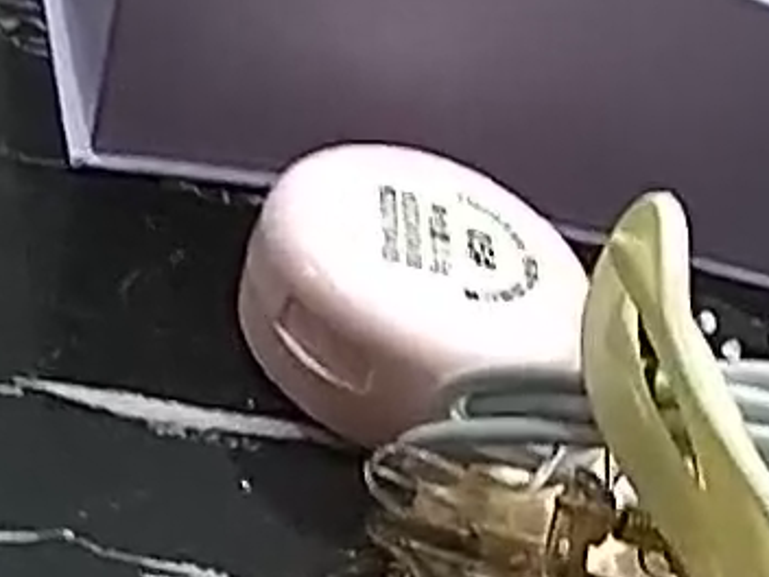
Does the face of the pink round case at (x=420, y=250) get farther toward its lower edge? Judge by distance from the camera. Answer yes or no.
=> no
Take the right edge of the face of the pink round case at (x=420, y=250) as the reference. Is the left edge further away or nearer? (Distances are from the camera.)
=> nearer
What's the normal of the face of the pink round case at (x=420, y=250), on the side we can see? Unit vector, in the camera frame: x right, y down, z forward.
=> [0.32, -0.74, -0.60]
